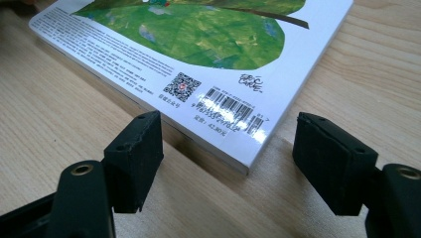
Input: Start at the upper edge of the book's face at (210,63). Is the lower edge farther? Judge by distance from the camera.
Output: No
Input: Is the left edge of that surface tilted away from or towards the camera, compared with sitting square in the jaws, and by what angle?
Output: Away by 6°
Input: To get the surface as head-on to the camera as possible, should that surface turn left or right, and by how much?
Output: Turn it right by 7°
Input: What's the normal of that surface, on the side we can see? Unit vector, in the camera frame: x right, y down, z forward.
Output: [-0.09, -0.46, -0.88]
